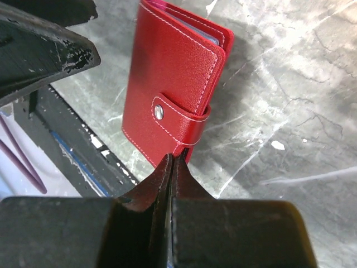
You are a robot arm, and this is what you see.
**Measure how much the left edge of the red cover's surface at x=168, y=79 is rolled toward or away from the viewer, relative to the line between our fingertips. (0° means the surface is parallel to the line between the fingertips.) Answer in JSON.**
{"direction": "away", "degrees": 46}

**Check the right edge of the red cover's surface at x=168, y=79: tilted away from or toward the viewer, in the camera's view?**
toward

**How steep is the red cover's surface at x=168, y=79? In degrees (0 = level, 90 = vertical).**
15°

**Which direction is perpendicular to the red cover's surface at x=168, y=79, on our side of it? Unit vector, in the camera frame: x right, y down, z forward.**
x=-0.74, y=0.25, z=-0.63

